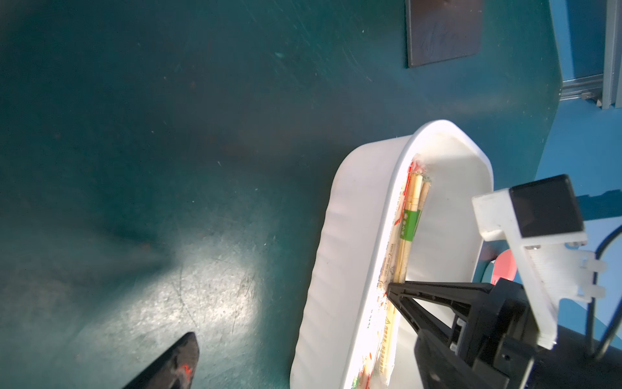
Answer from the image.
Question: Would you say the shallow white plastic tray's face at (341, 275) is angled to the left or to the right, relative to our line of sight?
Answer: Left

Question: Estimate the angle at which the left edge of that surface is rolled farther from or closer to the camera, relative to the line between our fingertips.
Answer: 60 degrees farther

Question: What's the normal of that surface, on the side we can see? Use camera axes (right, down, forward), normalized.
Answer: [-0.86, -0.21, -0.46]

